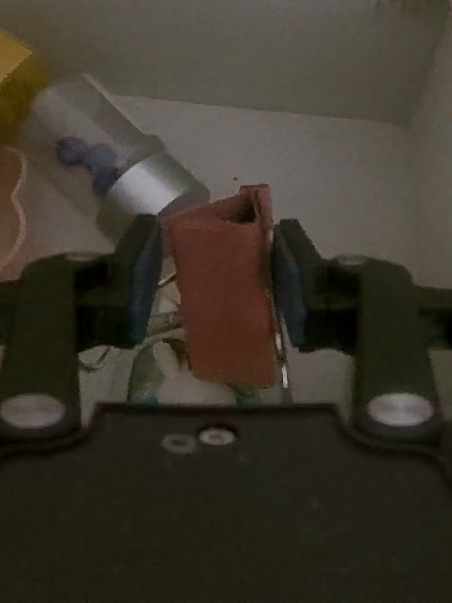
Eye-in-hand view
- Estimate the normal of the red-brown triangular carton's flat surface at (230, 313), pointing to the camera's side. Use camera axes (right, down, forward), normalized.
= [-0.23, 0.52, -0.82]
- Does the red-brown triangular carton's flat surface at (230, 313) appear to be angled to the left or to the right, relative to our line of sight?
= Left.
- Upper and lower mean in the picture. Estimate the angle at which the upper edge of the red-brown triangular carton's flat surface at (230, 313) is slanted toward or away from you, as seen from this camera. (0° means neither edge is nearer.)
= 33° toward.
